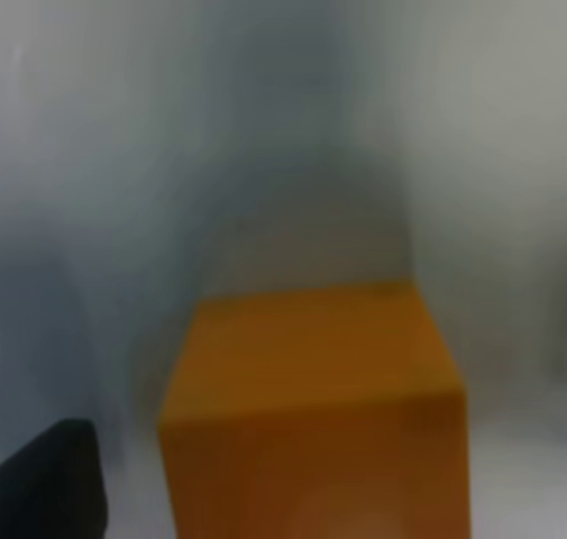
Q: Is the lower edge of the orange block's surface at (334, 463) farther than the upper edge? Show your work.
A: Normal (right, down, forward): x=-0.02, y=0.27, z=-0.96
Result: Yes
